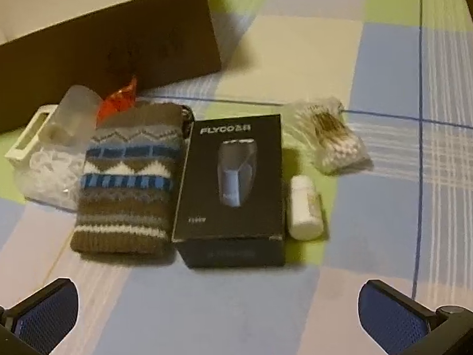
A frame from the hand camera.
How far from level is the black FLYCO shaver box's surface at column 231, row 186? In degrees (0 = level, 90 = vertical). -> 2°
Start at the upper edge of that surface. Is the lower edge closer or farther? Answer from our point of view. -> closer
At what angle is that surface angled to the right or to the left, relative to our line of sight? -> to the left by 12°
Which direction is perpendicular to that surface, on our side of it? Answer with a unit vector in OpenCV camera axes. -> (-0.15, -0.63, -0.76)
